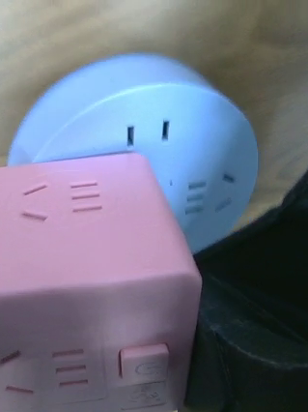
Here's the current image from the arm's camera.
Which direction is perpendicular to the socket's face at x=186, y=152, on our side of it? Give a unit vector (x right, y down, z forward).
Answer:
x=0.28, y=0.46, z=-0.84
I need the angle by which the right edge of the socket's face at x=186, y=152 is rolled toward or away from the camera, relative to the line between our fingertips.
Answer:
9° away
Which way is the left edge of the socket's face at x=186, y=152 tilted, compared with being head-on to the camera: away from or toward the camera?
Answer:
toward
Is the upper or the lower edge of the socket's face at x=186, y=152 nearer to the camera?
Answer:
upper
